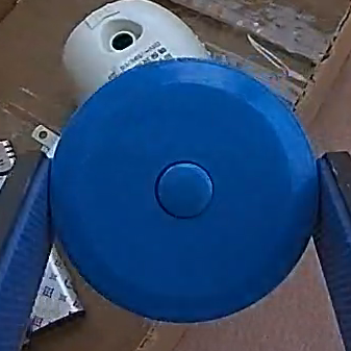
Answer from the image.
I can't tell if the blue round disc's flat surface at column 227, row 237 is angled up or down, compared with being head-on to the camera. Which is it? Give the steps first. Normal (right, down, forward): x=-0.05, y=0.08, z=-1.00
Result: Down
